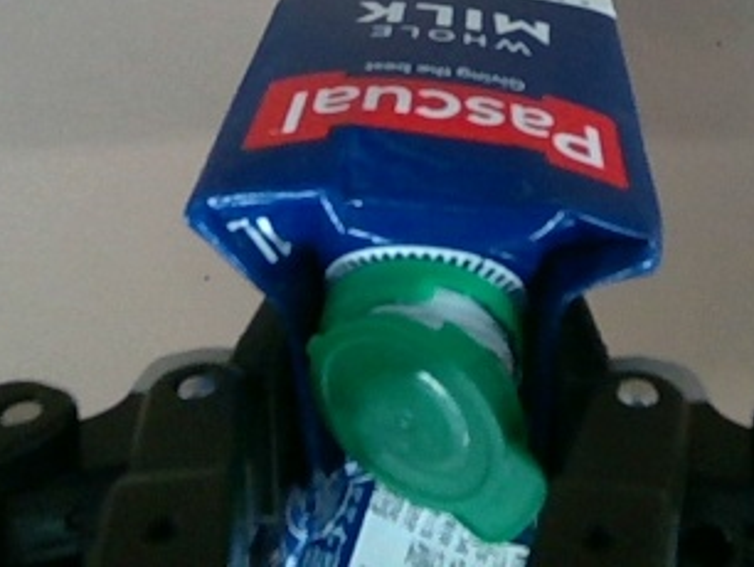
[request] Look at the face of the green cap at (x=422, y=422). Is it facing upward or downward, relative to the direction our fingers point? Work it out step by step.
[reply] Normal (right, down, forward): [-0.30, 0.58, -0.76]
Fingers: [0.11, -0.38, 0.92]
Result: downward
